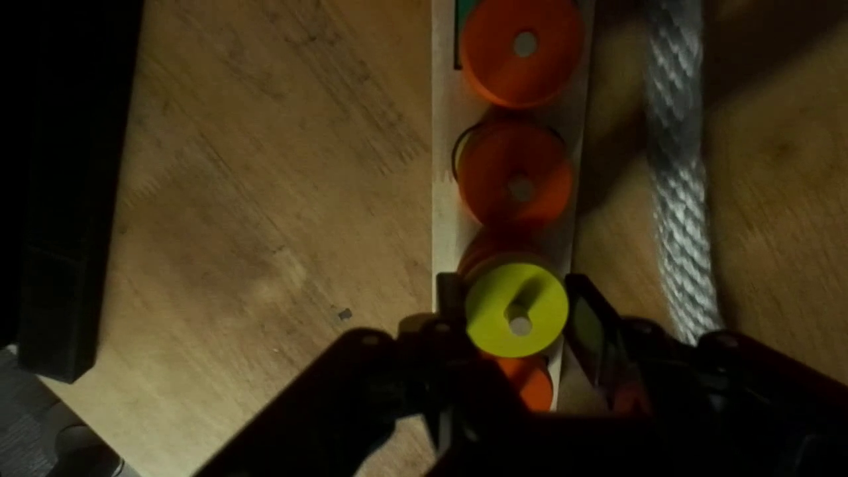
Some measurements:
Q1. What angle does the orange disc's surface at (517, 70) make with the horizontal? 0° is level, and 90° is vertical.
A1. 3°

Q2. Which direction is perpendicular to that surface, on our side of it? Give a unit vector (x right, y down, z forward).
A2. [-0.11, 0.33, -0.94]

